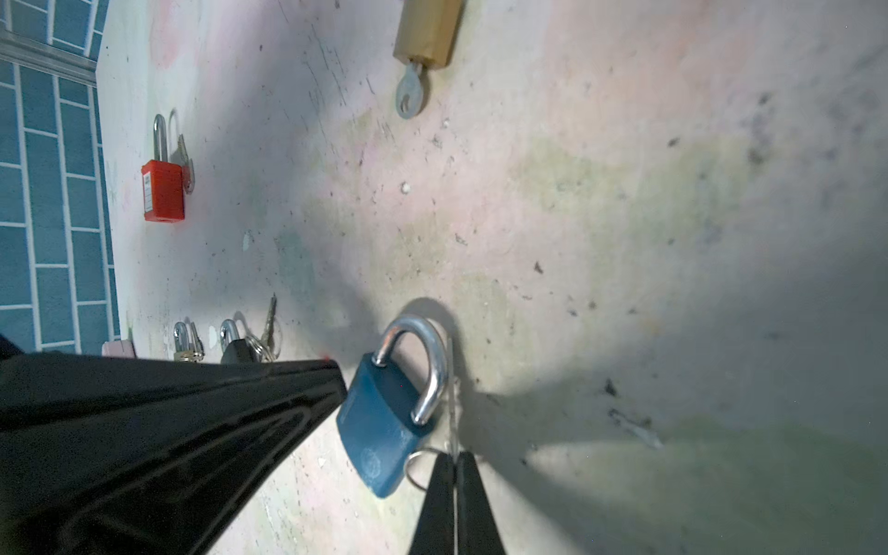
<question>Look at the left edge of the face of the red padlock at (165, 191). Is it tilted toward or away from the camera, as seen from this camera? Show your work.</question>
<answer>Normal (right, down, forward): x=0.75, y=0.04, z=-0.66
Result: toward</answer>
